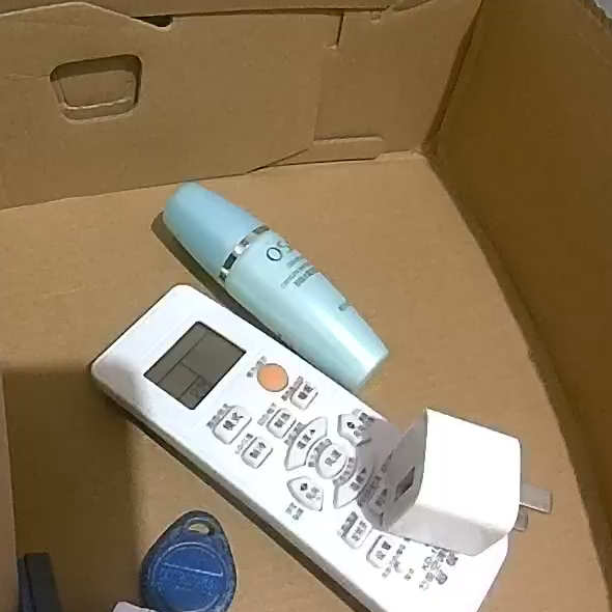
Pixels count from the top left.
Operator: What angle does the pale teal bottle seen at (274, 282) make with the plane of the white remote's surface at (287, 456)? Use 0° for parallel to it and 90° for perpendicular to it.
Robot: 8 degrees.
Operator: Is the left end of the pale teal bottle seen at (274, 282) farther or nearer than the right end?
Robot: Farther.
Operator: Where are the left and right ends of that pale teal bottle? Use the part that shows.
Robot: (173, 194) and (369, 376)
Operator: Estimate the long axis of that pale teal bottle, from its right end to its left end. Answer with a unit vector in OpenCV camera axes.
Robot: [-0.73, -0.66, 0.19]
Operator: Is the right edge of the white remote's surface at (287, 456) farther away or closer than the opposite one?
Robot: Farther away.
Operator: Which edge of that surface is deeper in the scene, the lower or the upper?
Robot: Upper.
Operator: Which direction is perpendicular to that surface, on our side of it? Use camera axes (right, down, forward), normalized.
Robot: [0.16, -0.62, -0.77]
